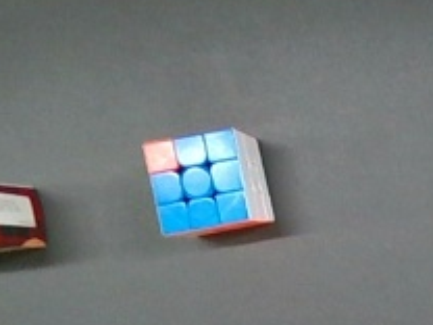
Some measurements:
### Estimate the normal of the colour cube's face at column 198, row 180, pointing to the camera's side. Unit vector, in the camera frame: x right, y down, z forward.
(-0.29, -0.06, -0.95)

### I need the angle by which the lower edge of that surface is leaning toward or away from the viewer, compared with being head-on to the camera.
Toward by 2°.

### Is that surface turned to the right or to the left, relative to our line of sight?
Left.

